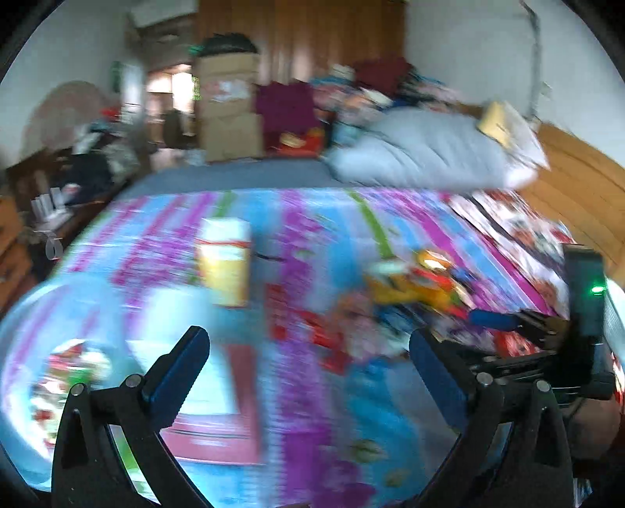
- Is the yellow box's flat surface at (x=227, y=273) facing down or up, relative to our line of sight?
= Down
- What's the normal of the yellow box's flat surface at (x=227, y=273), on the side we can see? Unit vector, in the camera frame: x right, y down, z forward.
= (0.26, 0.56, -0.79)
